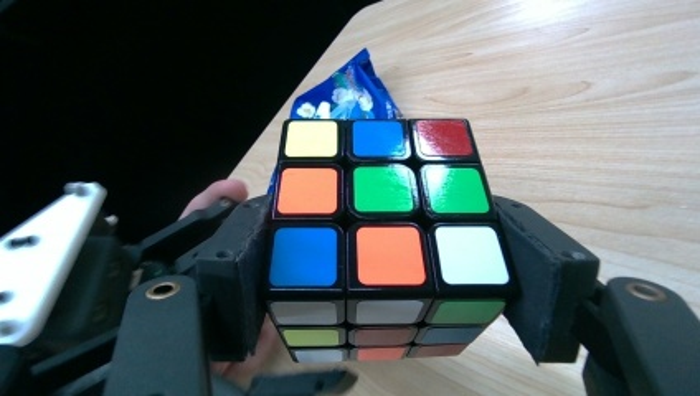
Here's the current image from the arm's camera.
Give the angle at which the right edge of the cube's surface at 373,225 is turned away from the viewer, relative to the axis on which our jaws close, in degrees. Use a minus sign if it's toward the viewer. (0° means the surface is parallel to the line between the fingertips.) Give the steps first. Normal (right, down, forward): (0.03, -0.58, -0.81)
Line between the fingertips: (1.00, 0.01, 0.01)
Result: 1
